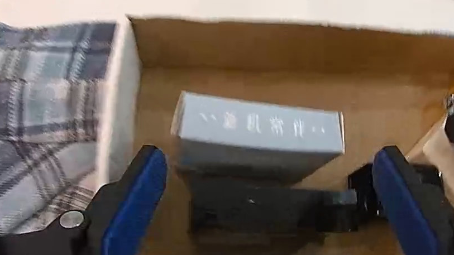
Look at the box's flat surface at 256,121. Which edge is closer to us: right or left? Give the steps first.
Normal (right, down, forward): [0.17, -0.40, -0.90]
Result: Left.
